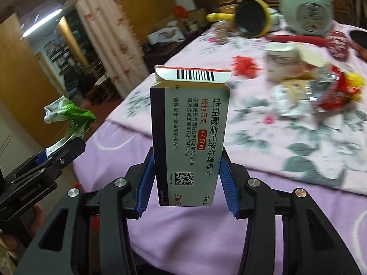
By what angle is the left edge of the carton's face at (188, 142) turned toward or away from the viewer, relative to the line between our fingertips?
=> toward the viewer by 4 degrees
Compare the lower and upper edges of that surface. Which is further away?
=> the lower edge
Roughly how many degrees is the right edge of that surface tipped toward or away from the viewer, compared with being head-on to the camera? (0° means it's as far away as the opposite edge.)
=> away from the viewer by 5 degrees
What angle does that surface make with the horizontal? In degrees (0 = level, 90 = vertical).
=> 70 degrees
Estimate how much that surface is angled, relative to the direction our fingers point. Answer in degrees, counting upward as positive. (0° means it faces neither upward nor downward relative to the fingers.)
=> -5
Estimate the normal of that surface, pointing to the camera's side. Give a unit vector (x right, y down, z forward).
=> x=0.04, y=0.48, z=-0.87
